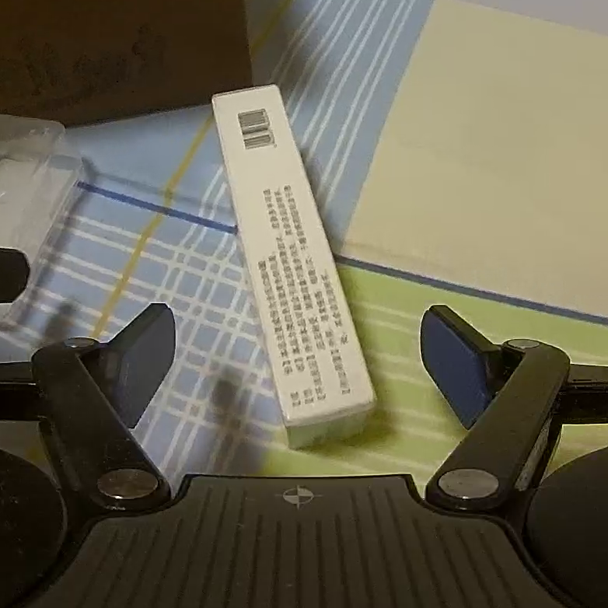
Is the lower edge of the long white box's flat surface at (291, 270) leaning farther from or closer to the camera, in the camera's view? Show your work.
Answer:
Normal (right, down, forward): (-0.04, -0.40, -0.92)
Result: closer
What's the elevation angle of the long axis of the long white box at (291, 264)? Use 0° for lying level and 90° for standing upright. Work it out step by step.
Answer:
Ends: lower (339, 438); upper (246, 88)
Axis, upper to lower (right, down, forward): (0.24, 0.89, -0.40)
Up: (-0.04, -0.40, -0.92)
Result: 0°
